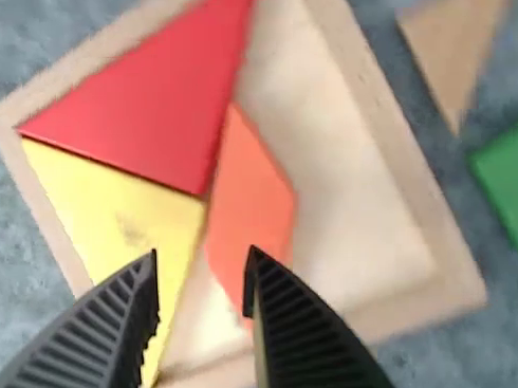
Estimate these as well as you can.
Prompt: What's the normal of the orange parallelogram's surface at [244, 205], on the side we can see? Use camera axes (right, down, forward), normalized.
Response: [-0.13, 0.12, -0.98]

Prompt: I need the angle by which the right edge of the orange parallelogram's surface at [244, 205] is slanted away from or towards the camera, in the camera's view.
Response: 9° towards the camera.

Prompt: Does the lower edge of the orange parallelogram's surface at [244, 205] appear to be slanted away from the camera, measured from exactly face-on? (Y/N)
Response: Y

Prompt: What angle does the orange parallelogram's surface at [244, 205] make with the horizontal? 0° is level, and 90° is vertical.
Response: 1°.

